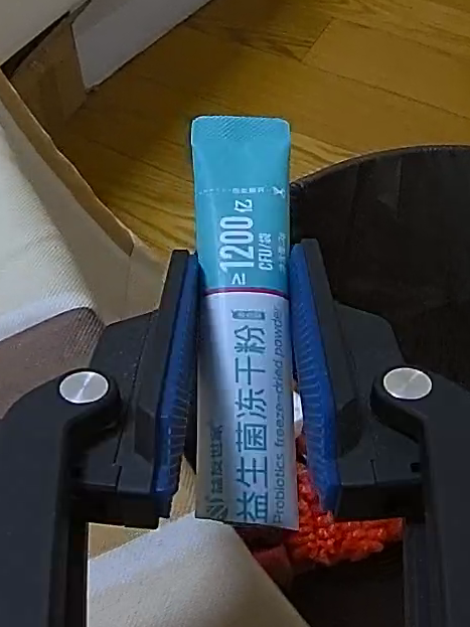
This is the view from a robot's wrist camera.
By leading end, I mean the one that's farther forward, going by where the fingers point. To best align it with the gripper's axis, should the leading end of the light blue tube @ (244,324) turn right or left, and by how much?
0 deg
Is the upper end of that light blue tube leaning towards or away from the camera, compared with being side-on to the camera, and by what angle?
away from the camera by 25 deg
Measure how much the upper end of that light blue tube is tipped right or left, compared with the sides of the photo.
0 deg
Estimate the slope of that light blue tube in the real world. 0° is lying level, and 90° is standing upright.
5 deg
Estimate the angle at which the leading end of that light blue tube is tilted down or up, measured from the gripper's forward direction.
up by 33 deg
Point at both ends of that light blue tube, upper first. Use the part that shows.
(244,116) and (244,529)
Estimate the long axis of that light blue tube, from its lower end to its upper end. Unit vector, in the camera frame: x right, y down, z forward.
[0.01, -0.92, 0.40]
